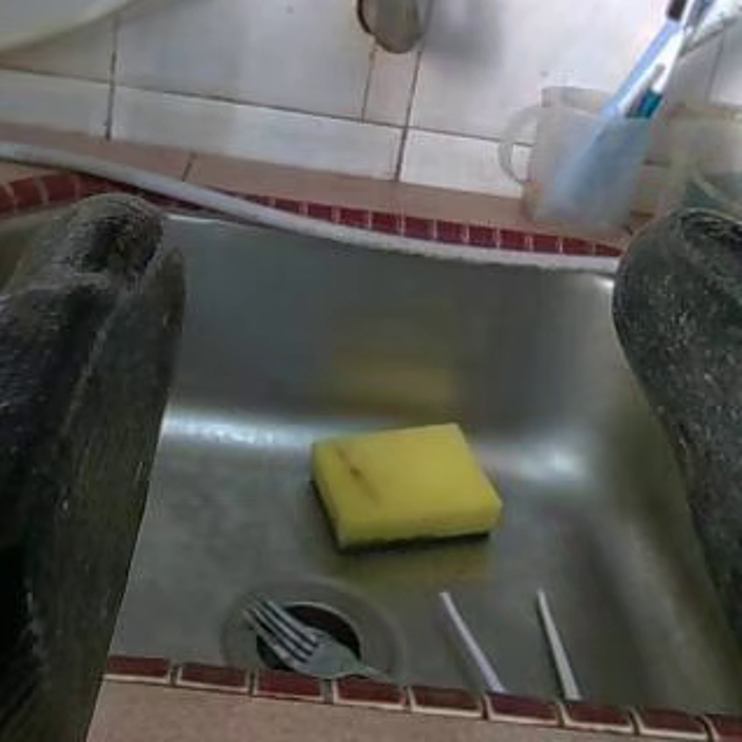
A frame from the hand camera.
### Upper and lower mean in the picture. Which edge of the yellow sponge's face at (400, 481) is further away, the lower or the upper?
upper

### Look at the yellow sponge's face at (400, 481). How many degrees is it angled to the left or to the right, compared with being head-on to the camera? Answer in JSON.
{"direction": "right", "degrees": 12}

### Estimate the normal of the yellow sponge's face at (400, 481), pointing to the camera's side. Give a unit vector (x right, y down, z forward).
(0.14, -0.72, -0.68)

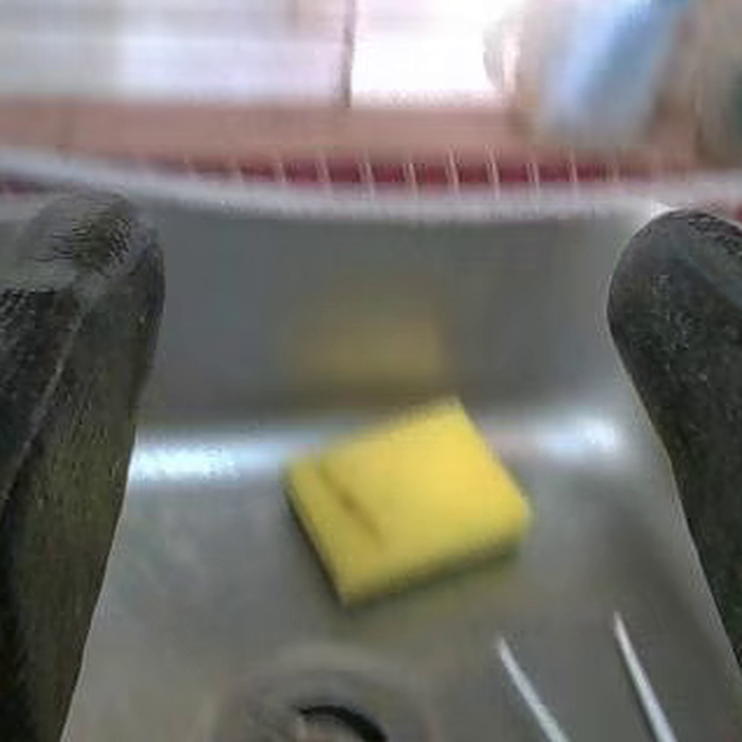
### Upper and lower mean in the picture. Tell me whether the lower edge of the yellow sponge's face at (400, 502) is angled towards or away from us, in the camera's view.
towards

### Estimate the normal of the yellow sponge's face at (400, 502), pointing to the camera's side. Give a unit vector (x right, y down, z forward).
(0.13, -0.60, -0.79)

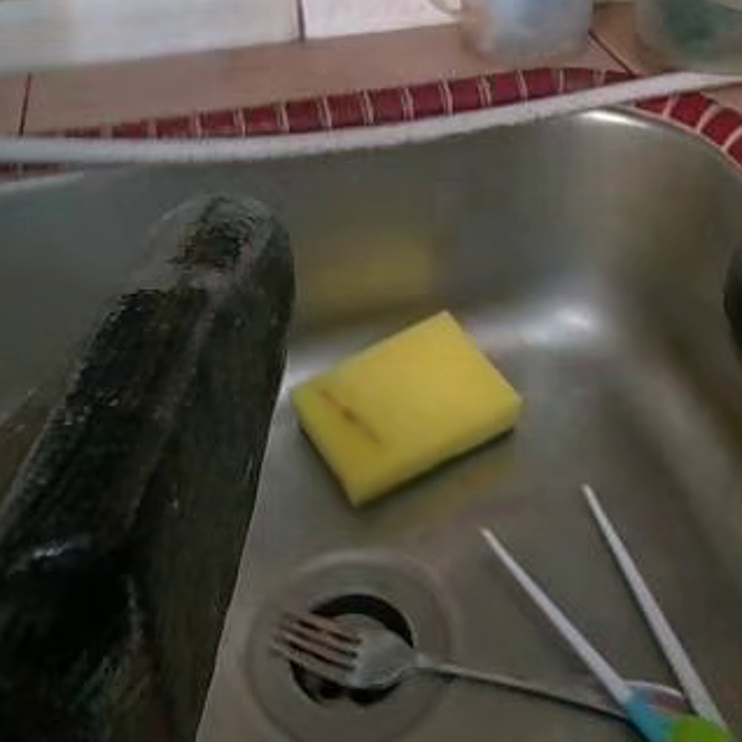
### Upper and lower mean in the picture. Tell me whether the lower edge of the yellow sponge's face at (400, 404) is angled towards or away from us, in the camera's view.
towards

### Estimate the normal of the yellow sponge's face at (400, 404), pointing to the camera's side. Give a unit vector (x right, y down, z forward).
(-0.01, -0.52, -0.85)

